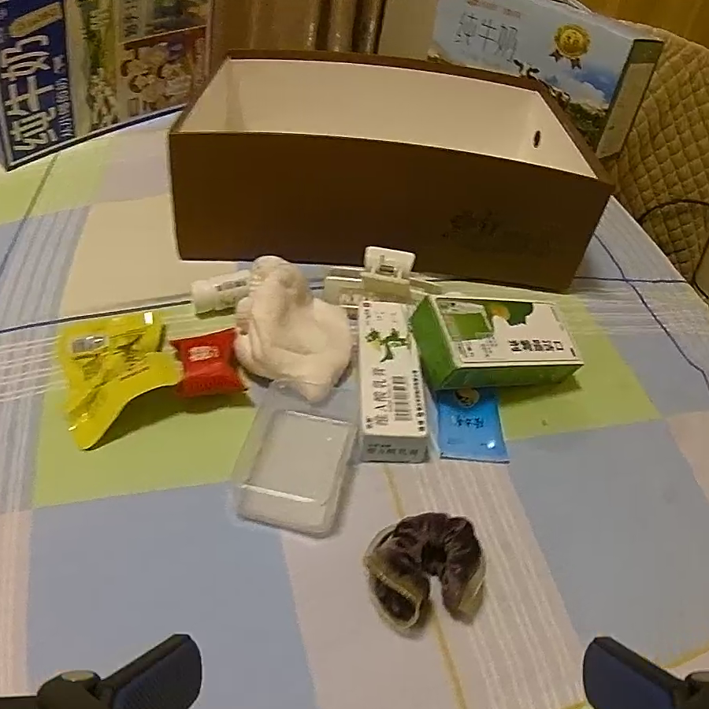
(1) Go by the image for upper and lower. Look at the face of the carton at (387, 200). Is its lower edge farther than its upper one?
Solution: Yes.
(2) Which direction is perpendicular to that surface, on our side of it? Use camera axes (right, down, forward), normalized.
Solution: (0.00, 0.72, -0.69)
